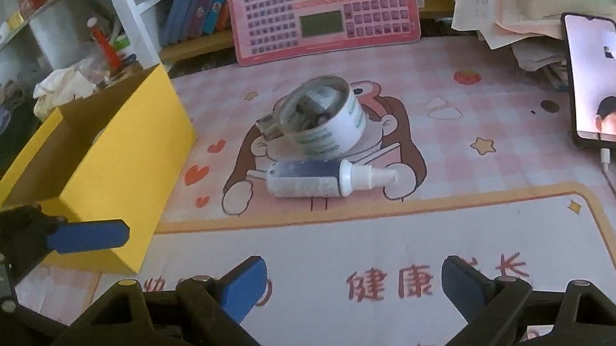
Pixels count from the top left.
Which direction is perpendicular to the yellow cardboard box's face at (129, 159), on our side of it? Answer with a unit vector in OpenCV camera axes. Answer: [0.96, -0.10, -0.25]
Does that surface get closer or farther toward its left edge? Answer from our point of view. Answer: Closer
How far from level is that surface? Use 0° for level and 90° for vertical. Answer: 90°
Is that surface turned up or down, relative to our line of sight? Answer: Up
